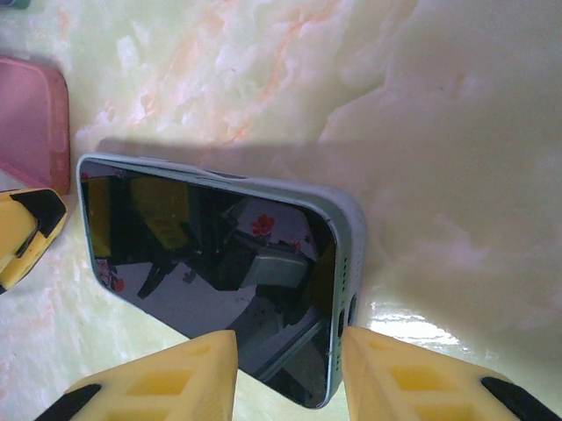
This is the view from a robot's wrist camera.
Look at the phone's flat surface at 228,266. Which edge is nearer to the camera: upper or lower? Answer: Upper.
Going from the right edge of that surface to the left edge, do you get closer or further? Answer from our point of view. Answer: Further.
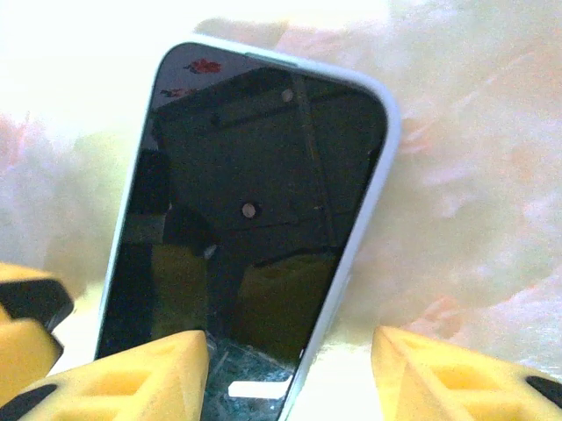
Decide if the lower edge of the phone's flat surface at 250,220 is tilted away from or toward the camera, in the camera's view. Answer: Away.
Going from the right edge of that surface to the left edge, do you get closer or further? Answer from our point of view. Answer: Further.
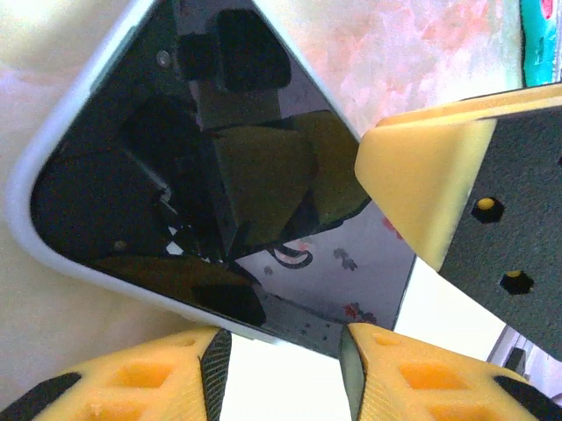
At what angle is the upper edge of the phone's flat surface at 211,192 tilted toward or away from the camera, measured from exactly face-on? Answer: 6° toward.
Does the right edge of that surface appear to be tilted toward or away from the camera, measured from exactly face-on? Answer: Away.
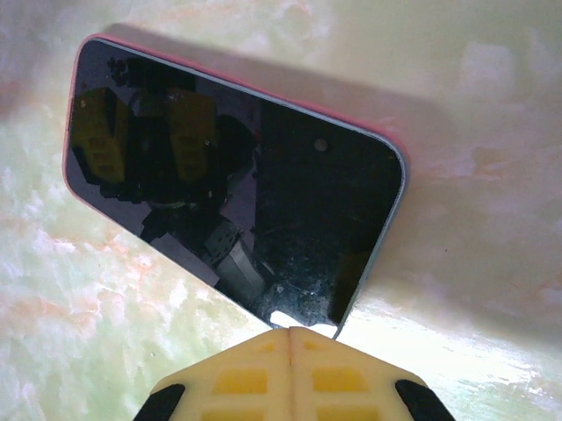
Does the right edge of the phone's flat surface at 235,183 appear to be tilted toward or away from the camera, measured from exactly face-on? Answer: Toward.
